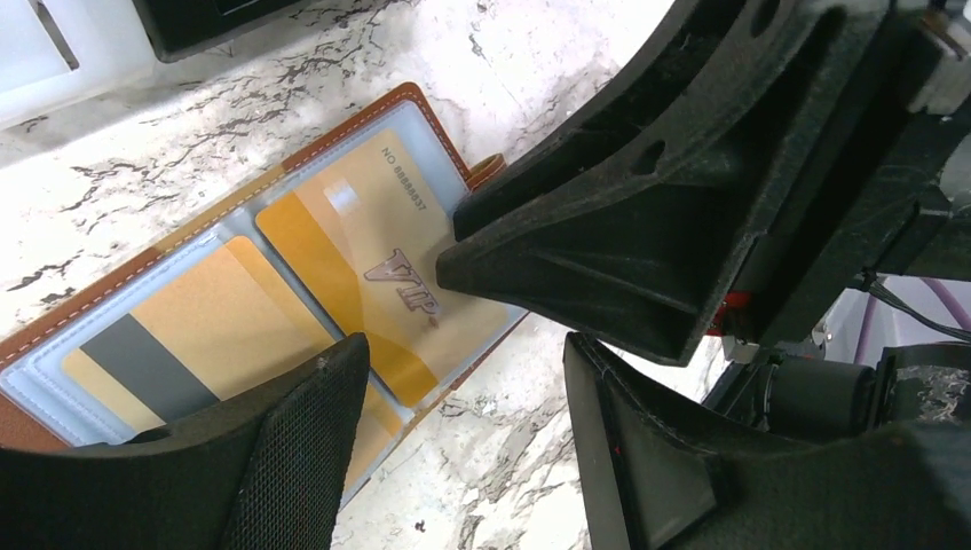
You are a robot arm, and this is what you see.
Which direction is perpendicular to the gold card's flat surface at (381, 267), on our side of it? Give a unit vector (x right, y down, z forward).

(0.57, 0.01, -0.82)

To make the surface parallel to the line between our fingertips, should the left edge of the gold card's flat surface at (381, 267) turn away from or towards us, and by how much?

Turn it away from us by 35 degrees

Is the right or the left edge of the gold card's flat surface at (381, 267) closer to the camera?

Left

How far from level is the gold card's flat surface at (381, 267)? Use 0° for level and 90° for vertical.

3 degrees

